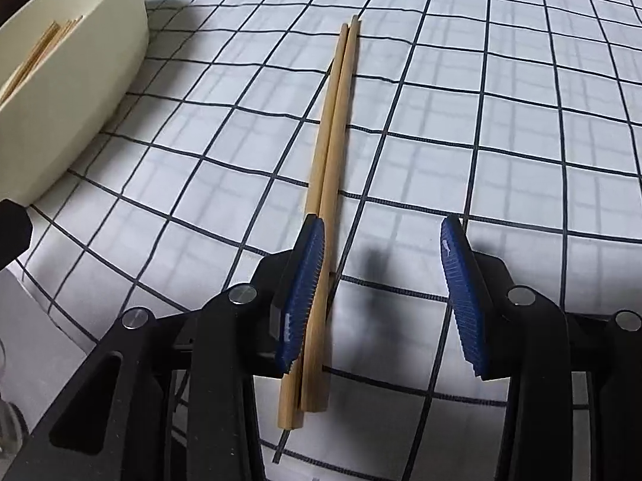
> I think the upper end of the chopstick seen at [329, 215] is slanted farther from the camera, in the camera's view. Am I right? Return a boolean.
true
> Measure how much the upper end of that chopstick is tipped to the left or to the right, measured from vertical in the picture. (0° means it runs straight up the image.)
6° to the right
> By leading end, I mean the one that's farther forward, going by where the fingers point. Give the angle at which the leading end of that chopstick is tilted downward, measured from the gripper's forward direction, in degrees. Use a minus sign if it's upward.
-38
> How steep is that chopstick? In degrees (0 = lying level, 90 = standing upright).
1°
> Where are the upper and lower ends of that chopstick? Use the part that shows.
[355, 16] and [312, 412]
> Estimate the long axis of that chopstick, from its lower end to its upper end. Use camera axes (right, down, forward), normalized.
x=0.11, y=-0.93, z=0.36
